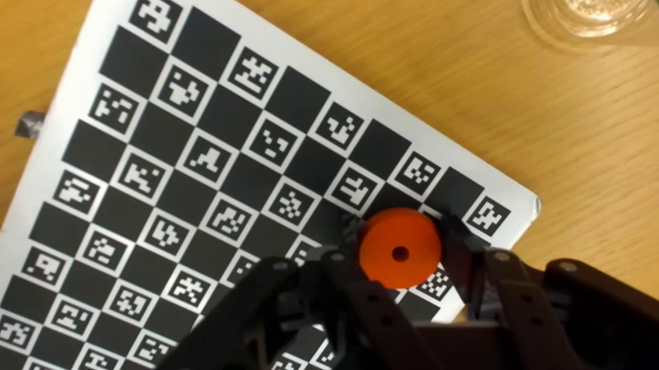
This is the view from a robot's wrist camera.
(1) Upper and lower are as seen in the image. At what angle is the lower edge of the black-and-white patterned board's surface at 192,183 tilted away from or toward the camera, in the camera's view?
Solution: 18 degrees away
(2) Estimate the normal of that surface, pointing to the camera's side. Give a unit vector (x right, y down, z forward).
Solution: x=0.05, y=0.30, z=-0.95
